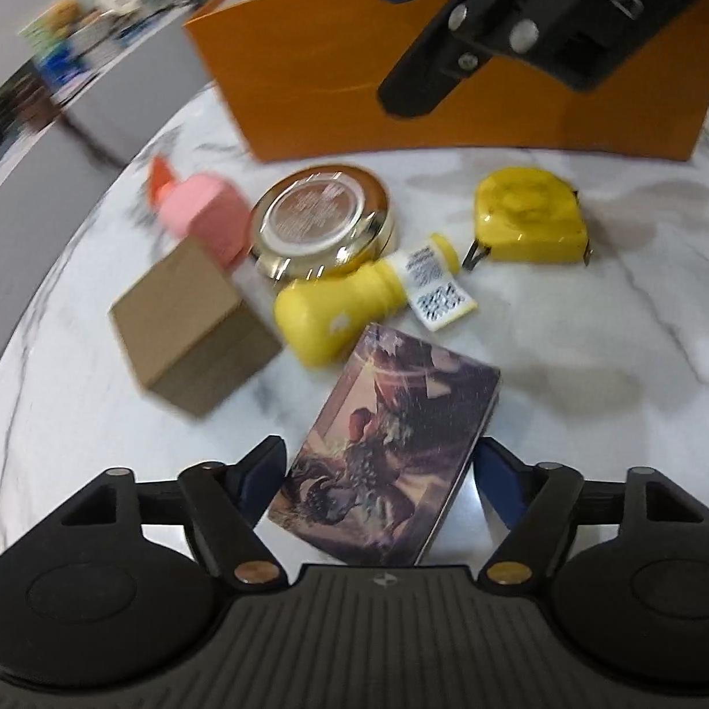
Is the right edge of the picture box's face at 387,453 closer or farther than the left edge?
Closer.
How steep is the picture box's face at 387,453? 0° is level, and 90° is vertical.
4°.
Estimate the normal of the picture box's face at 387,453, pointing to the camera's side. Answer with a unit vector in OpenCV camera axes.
x=-0.25, y=-0.36, z=-0.90
